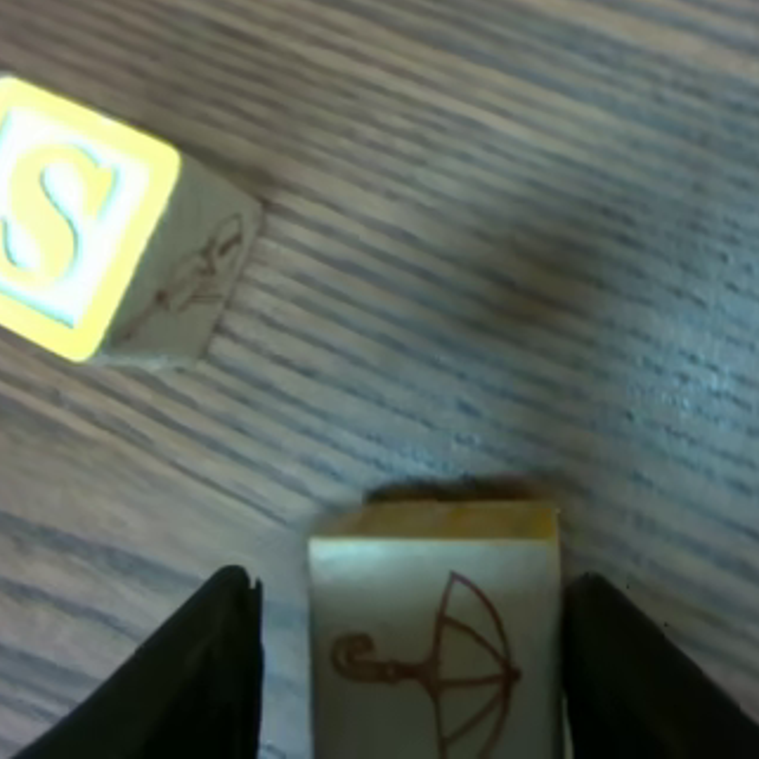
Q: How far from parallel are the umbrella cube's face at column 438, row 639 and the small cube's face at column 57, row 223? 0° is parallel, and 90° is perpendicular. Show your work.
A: Normal (right, down, forward): [-0.15, -0.03, -0.99]
Other normal: [-0.20, 0.00, -0.98]
Result: 4°
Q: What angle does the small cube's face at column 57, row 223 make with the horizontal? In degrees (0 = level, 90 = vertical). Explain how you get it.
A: Normal (right, down, forward): [-0.20, 0.00, -0.98]
Up: [-0.21, -0.01, -0.98]
Result: 1°
